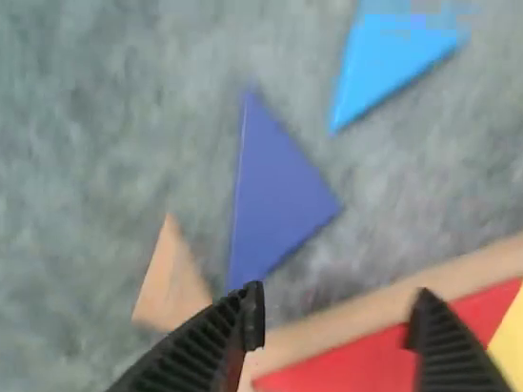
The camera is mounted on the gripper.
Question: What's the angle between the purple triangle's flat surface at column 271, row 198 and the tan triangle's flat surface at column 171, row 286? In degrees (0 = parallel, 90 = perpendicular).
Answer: 3°

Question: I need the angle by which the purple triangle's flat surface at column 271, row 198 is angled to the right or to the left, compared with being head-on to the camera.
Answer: 2° to the left

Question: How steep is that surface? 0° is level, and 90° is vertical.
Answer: 2°

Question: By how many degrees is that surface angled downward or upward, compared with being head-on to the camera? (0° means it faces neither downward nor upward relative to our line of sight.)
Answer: 8° downward

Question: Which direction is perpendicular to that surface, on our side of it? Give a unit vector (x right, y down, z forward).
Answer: [-0.05, 0.14, -0.99]

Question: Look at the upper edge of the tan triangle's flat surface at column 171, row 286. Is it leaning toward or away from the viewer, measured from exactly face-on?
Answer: Toward the viewer

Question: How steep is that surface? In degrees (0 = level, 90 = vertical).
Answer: 1°

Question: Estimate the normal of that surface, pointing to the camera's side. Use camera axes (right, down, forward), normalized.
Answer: [0.00, 0.15, -0.99]

